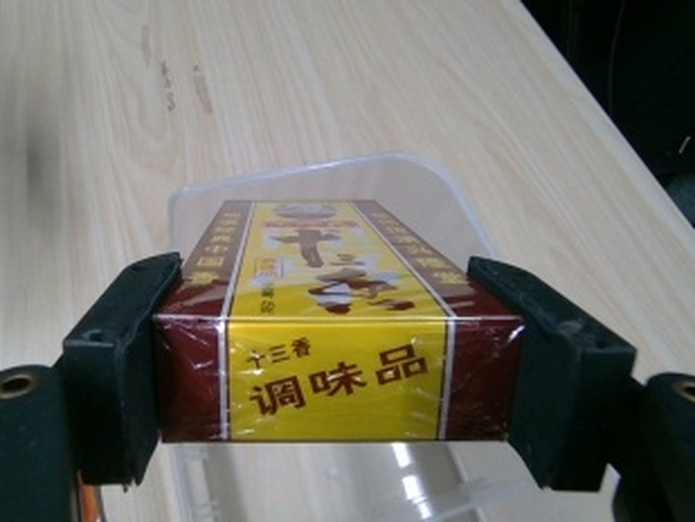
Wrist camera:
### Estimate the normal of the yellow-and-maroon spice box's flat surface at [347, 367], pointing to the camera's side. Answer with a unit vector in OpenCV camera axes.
x=0.15, y=0.23, z=-0.96

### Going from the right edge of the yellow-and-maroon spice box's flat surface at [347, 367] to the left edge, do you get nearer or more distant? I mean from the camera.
nearer

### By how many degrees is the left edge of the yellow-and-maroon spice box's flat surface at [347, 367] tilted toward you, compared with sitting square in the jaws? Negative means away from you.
0

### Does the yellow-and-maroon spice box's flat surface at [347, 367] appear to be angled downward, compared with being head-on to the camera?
yes

